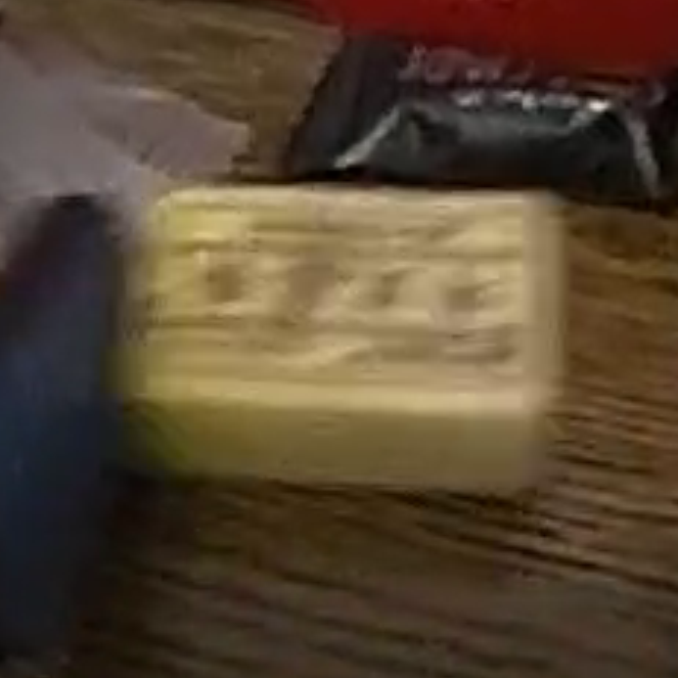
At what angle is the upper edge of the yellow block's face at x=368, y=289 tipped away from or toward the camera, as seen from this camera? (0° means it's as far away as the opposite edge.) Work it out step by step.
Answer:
Normal (right, down, forward): (-0.02, -0.61, -0.79)
Result: Away from the camera by 39 degrees
